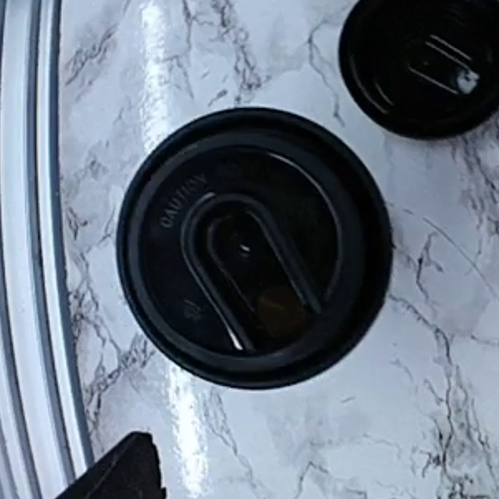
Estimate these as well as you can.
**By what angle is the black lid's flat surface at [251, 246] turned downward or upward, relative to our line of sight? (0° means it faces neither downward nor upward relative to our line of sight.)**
0 deg

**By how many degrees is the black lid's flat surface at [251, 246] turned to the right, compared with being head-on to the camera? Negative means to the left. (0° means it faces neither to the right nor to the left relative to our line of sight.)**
-10

